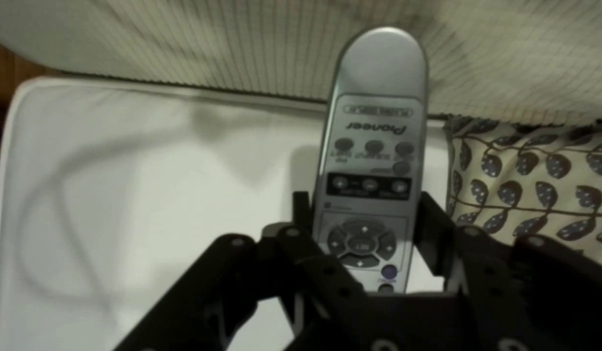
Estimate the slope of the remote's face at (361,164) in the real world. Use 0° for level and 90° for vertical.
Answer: 8 deg
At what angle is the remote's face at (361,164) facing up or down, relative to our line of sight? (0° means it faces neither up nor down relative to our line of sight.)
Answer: down by 5 deg
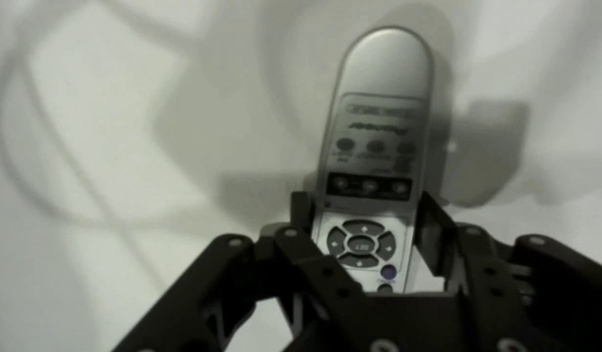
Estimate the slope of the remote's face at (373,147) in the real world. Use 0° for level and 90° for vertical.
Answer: 3 deg
